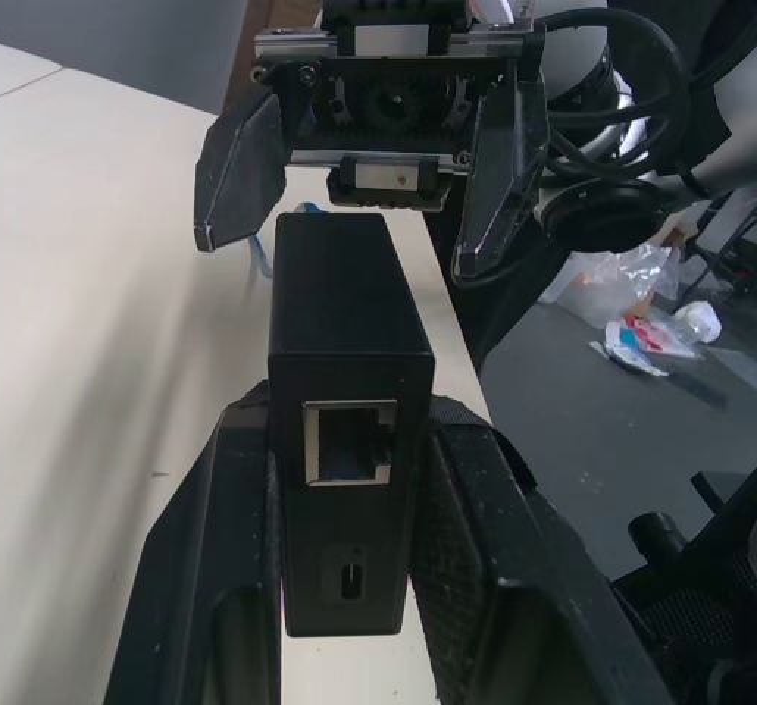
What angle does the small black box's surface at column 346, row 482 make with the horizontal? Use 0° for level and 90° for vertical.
78°
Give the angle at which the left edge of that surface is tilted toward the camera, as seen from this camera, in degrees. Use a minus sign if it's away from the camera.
7
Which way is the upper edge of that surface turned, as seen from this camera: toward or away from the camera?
toward
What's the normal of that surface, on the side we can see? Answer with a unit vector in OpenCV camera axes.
(0.15, 0.41, -0.90)
